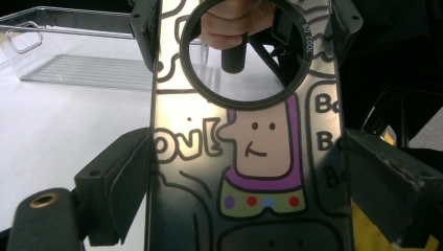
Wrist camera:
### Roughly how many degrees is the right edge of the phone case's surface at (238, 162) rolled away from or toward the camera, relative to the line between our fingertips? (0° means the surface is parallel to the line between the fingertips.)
1° toward the camera.

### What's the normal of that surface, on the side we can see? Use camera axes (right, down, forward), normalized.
[-0.01, -0.23, -0.97]

